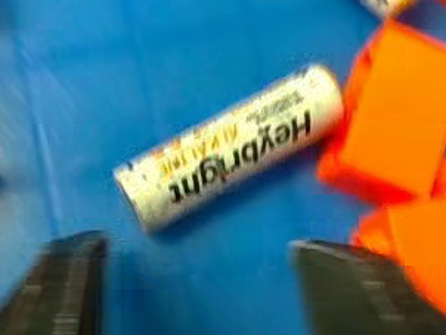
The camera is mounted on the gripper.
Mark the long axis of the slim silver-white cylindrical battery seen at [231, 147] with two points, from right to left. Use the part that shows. [339, 87] and [130, 204]
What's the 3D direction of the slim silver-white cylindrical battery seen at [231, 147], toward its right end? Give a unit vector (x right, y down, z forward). (0.84, -0.47, 0.28)
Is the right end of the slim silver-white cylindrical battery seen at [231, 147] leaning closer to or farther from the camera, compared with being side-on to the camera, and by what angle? 18° farther from the camera
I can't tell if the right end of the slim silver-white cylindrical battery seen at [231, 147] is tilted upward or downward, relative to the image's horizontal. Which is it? upward
